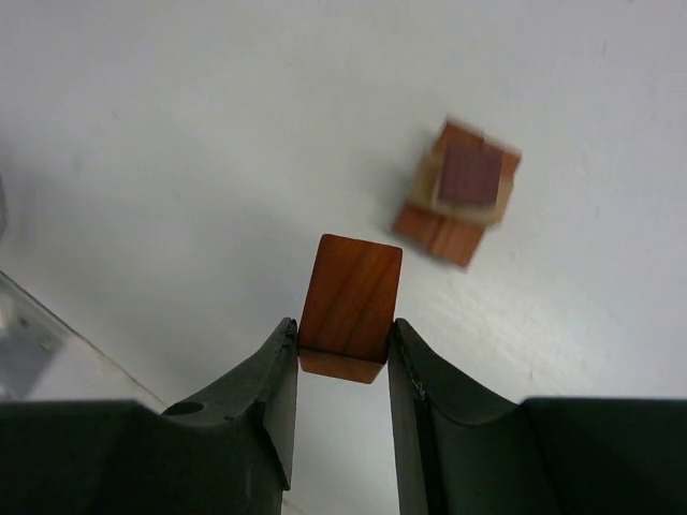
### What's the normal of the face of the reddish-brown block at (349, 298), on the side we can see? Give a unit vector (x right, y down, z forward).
(0.05, -0.37, -0.93)

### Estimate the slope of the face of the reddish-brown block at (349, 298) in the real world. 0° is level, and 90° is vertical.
21°

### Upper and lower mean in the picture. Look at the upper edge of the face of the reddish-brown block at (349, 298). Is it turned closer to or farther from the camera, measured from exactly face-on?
farther from the camera

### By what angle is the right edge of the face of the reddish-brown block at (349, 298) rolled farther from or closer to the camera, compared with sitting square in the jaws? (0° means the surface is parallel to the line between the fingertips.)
farther from the camera by 3°

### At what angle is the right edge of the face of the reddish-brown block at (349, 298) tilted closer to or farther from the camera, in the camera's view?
farther from the camera by 4°

